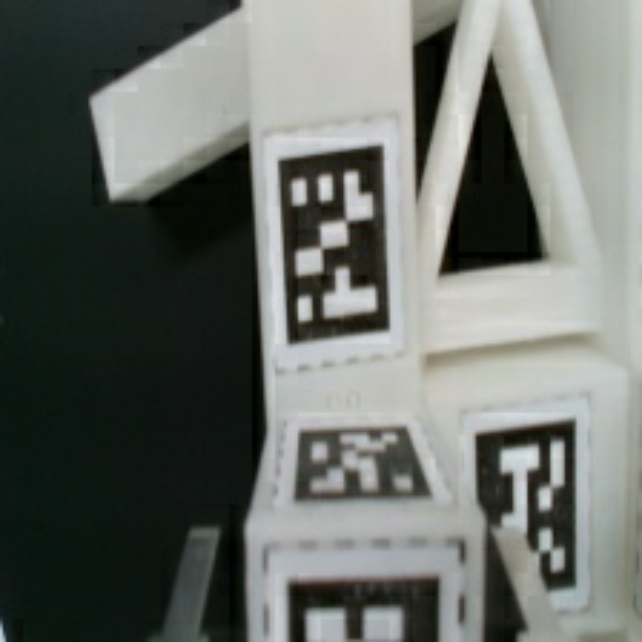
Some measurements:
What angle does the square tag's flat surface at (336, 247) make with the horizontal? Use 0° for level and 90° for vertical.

7°.

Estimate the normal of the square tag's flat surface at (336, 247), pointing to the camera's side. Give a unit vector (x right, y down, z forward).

x=-0.02, y=0.05, z=-1.00

